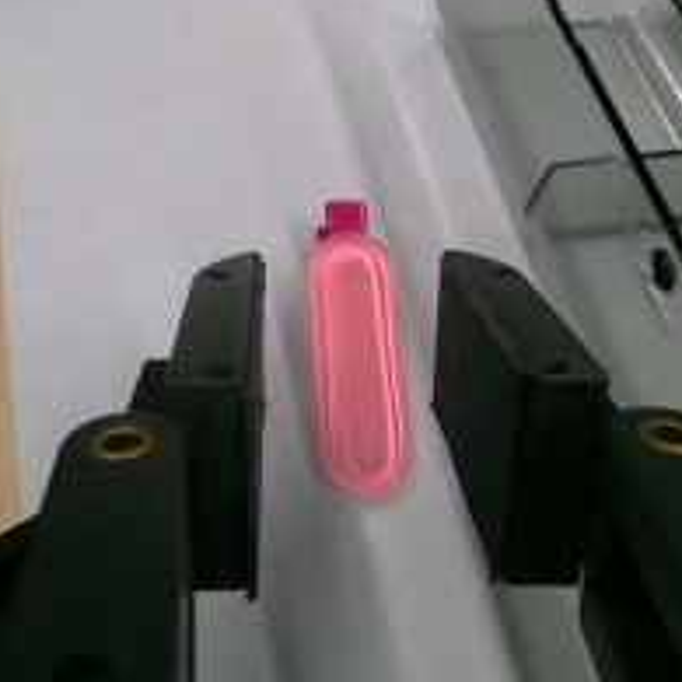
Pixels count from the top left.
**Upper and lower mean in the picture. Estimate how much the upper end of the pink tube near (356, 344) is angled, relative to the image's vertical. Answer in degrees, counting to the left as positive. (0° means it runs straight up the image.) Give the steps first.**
Ends: upper (340, 200); lower (373, 495)
Result: 6

